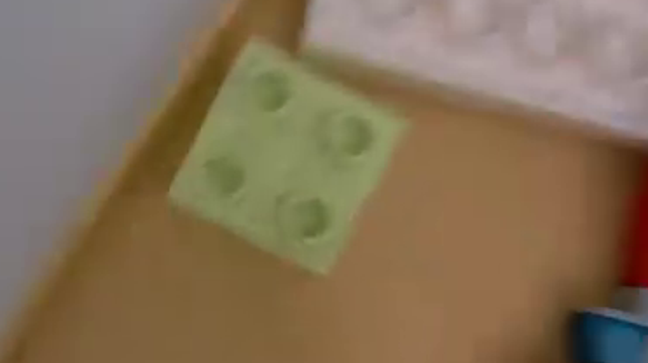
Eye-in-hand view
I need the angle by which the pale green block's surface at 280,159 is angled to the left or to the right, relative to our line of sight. 1° to the right.
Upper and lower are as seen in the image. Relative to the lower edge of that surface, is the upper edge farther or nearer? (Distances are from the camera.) Farther.
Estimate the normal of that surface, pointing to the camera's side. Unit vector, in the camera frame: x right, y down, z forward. (0.08, -0.20, -0.98)
